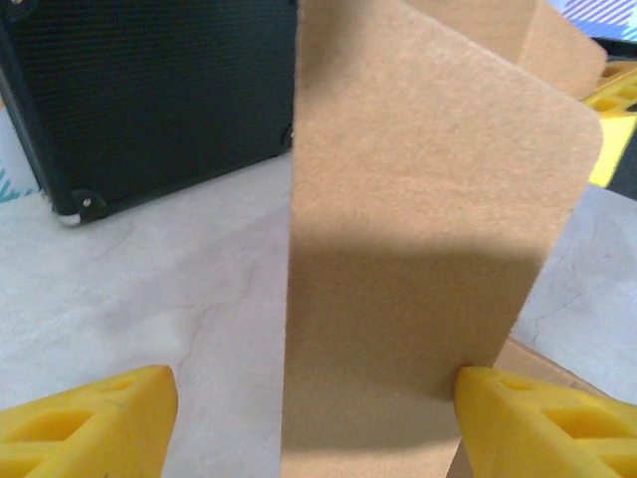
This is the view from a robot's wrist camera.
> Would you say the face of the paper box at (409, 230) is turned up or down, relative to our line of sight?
Down
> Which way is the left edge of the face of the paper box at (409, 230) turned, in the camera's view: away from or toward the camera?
Toward the camera
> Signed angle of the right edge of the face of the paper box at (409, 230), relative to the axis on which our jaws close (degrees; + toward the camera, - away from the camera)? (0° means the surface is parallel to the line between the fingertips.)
-5
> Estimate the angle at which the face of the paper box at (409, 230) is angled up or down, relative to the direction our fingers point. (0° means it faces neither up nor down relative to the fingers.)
Down by 7 deg
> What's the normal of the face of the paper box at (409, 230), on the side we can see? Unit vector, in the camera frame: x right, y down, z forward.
[0.10, 0.53, -0.84]
